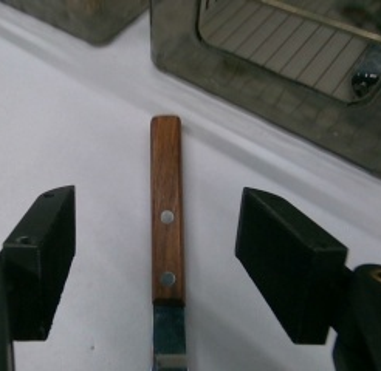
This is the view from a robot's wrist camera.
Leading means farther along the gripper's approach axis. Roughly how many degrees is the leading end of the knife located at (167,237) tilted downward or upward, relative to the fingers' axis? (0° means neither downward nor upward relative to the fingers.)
upward by 45°
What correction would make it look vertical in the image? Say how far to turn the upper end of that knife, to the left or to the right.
turn it to the right by 1°
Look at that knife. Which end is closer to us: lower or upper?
the lower end
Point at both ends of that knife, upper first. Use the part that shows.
(166,116) and (168,370)
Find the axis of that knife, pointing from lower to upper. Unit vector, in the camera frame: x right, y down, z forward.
(-0.04, -0.88, 0.47)
